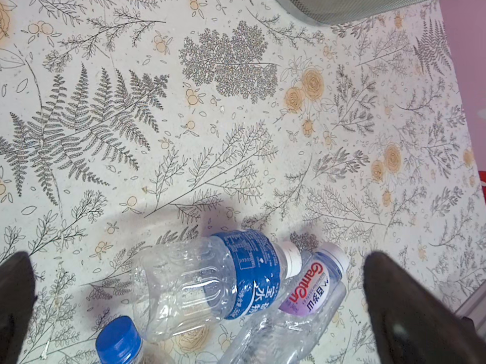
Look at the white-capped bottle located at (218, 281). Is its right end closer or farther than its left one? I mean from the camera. farther
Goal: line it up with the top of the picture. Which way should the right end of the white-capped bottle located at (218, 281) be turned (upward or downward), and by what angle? turn it downward by 20°
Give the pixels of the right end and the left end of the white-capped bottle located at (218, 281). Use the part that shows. (299, 251) and (132, 312)
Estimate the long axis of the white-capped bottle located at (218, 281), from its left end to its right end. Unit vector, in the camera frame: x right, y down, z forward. [0.84, -0.18, 0.52]
